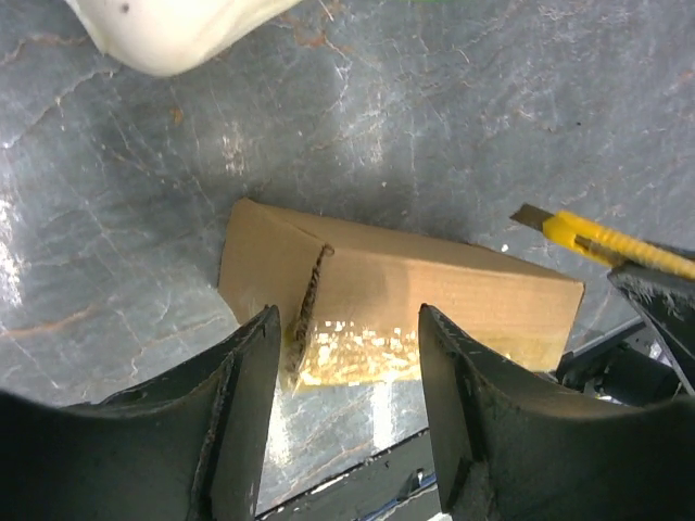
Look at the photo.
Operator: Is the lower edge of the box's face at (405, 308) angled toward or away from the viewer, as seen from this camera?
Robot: Away.
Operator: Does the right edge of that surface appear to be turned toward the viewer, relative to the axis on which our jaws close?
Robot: No.
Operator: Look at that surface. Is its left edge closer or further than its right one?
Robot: Closer.
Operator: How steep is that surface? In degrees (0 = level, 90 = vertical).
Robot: 6°.
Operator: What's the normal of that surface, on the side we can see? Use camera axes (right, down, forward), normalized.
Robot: (0.53, 0.23, -0.82)
